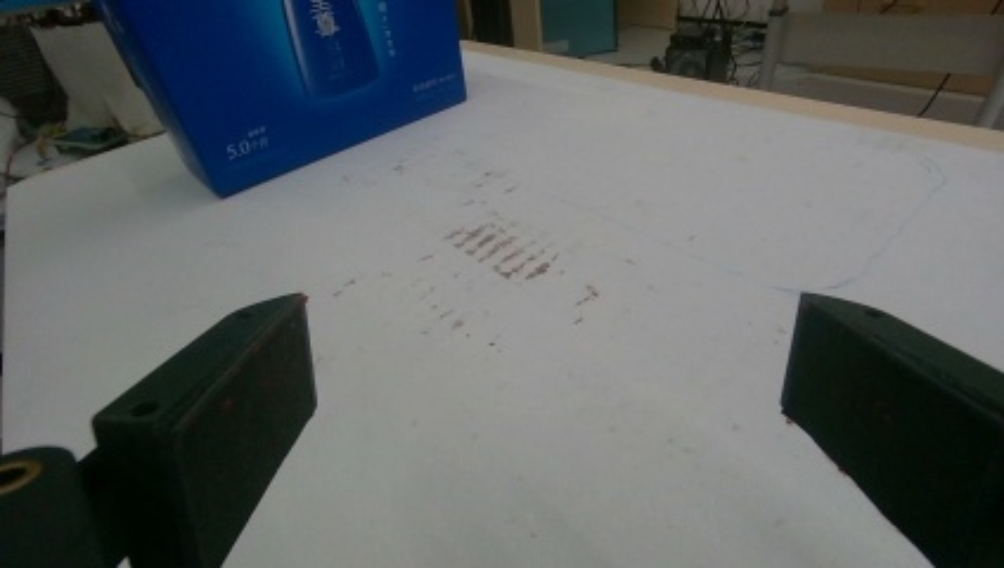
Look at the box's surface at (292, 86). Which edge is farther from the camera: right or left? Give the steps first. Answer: Normal (right, down, forward): x=0.62, y=0.42, z=-0.66
Result: Right.
